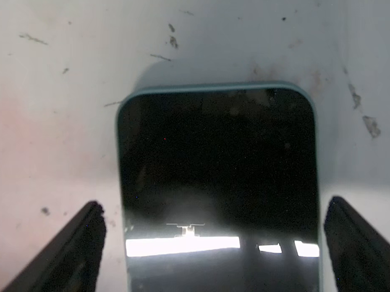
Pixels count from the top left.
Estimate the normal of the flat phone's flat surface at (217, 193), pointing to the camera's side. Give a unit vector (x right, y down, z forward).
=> (-0.12, 0.38, -0.92)
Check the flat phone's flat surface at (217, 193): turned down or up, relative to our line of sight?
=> down
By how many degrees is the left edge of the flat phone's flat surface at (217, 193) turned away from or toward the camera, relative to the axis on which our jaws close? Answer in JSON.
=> {"direction": "away", "degrees": 5}
